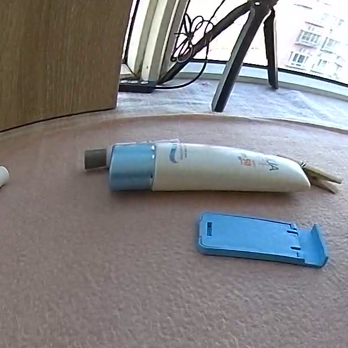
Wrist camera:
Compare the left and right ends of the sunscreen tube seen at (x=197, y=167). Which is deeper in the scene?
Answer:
The right end
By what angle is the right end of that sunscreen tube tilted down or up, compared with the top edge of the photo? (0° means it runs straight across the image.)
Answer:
3° down
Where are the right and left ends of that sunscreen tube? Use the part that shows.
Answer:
(x=310, y=181) and (x=82, y=168)
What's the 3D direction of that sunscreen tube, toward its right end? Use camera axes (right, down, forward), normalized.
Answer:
(0.99, 0.08, 0.13)
